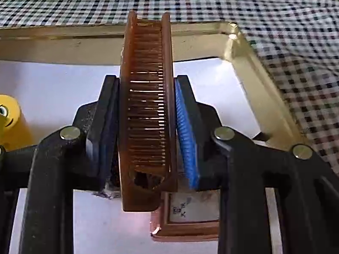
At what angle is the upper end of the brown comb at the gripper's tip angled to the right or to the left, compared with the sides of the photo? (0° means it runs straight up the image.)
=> to the left by 1°
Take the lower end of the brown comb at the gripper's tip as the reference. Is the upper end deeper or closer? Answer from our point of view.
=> deeper
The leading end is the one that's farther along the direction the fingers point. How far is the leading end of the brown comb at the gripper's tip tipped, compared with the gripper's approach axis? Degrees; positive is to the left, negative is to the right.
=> 0
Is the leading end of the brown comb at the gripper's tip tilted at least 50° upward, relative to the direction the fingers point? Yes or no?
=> no
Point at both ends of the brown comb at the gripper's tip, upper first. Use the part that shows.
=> <147, 11> and <149, 212>
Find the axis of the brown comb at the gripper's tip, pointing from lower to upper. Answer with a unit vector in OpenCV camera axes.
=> x=-0.05, y=-0.95, z=0.31
